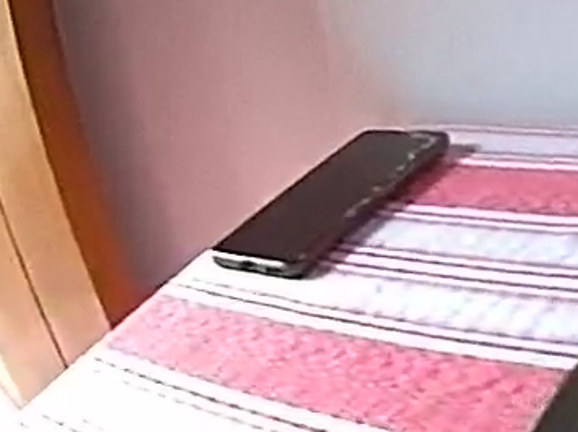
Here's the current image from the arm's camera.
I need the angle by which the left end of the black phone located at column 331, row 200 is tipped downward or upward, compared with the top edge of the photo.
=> 36° down
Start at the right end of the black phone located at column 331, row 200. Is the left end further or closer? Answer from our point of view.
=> closer
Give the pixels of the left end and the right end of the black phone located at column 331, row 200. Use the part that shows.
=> column 225, row 278 and column 440, row 124
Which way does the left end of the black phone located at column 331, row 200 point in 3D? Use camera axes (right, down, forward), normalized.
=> x=-0.71, y=0.47, z=-0.52
